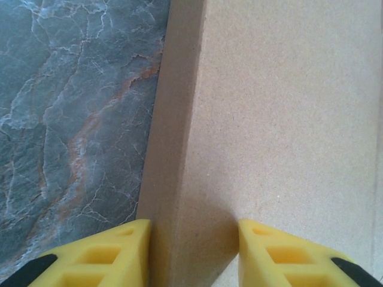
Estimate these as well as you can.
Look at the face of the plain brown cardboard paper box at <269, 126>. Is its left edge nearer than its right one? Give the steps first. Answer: Normal (right, down, forward): (0.54, -0.05, -0.84)
Result: Yes
